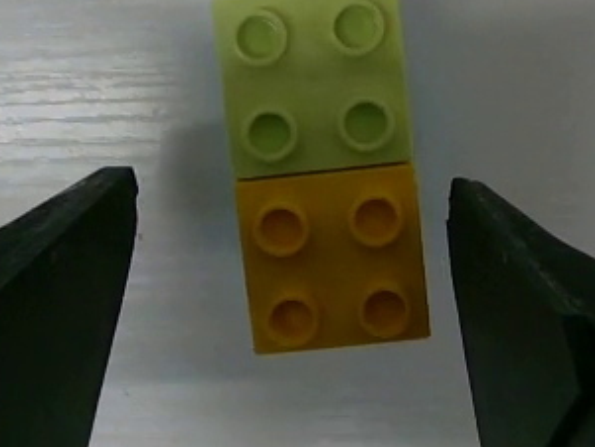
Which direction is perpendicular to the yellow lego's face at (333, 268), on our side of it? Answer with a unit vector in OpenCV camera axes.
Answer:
x=-0.05, y=0.28, z=-0.96
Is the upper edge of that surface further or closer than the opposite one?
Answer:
closer
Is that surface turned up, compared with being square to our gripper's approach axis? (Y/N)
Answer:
Y
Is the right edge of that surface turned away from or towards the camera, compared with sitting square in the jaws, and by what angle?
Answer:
1 degree towards
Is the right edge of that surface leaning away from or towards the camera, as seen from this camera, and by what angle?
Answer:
1 degree towards
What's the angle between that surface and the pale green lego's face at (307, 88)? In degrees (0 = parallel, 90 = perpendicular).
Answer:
4 degrees
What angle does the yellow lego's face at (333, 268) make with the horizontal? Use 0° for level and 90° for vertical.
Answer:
2 degrees
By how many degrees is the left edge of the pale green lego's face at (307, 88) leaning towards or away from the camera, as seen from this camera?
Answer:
1 degree away
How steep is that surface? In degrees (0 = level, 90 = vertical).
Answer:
2 degrees
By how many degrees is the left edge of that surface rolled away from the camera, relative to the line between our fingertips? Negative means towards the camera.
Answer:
0
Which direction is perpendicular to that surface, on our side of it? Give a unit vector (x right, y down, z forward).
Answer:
x=-0.03, y=0.22, z=-0.97
